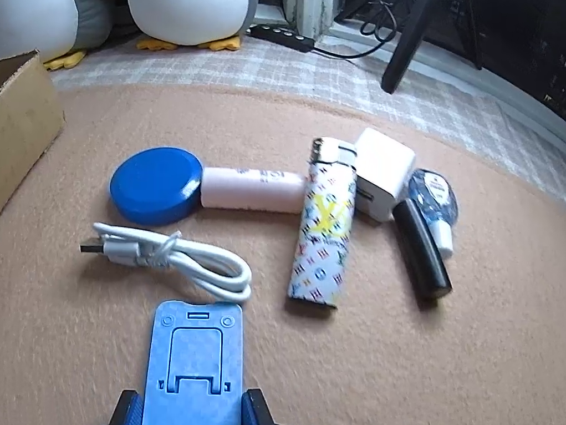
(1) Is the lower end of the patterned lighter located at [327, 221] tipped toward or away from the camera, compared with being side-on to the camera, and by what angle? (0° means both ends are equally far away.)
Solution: Toward by 25°
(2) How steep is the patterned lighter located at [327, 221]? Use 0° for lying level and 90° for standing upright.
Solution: 18°
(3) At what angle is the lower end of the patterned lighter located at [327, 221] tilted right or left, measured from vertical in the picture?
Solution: Left by 7°
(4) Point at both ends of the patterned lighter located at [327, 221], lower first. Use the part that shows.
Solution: [315, 303] and [335, 138]
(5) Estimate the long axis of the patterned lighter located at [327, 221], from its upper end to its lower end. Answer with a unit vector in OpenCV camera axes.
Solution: x=-0.17, y=0.90, z=-0.40
